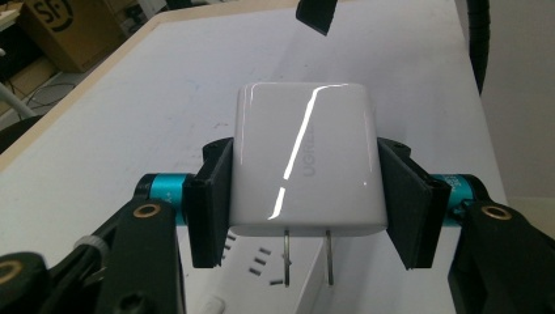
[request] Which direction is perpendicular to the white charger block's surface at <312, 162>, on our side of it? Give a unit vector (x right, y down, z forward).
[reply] x=-0.05, y=-0.40, z=-0.91
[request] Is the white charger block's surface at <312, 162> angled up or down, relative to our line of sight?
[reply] Up.
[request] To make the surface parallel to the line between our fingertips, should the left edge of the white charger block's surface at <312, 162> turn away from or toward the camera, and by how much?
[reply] Turn it toward the camera by 3 deg.
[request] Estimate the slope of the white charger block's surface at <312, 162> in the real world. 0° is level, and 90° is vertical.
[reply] 20 deg.
